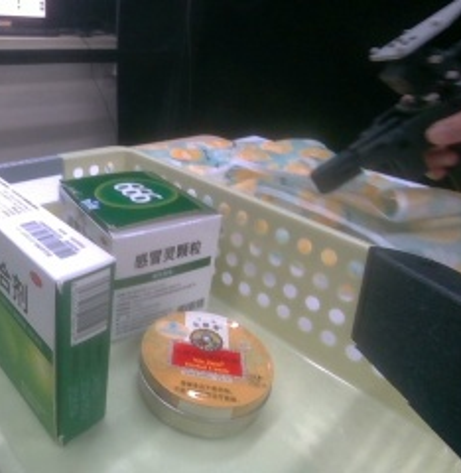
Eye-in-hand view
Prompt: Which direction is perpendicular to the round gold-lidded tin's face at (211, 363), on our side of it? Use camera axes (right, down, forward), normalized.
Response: [0.17, -0.85, -0.50]

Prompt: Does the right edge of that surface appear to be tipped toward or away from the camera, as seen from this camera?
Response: Away

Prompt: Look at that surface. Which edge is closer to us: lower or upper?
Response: Lower

